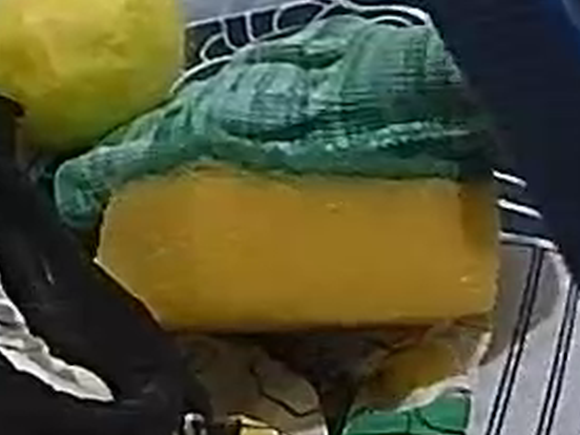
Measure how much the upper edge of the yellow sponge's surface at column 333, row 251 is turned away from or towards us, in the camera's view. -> 2 degrees away
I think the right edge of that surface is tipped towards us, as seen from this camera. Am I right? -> no
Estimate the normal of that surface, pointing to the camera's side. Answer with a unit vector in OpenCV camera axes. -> (0.45, -0.06, -0.89)
